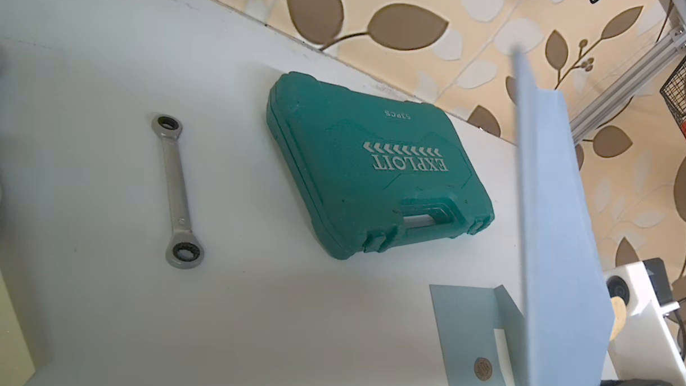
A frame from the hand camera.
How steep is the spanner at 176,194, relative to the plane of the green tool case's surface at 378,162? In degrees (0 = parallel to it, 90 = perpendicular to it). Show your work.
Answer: Ends: upper 166,115; lower 186,268
Axis, lower to upper (right, down, forward): [-0.19, -0.81, 0.55]
Other normal: [0.42, -0.55, -0.73]
Result: 2 degrees
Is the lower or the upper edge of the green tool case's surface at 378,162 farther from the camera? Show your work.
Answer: Normal (right, down, forward): [0.42, -0.55, -0.73]
Result: the upper edge
